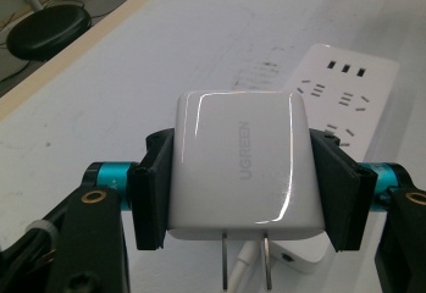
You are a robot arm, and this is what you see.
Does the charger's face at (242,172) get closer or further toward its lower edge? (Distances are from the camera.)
closer
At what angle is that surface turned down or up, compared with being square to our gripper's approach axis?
40 degrees up
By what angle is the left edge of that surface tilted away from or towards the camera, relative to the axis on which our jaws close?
2 degrees away from the camera
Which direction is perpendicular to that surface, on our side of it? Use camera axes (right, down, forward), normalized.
x=-0.05, y=-0.39, z=-0.92
